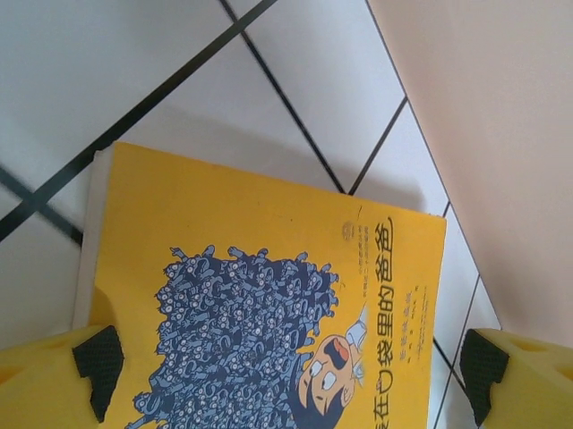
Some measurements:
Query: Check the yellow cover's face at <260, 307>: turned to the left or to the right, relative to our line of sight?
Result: to the right
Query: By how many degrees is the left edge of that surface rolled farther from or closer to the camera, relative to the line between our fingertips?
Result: 42 degrees closer to the camera
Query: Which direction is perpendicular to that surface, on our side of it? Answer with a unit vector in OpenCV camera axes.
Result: (0.67, 0.02, -0.74)
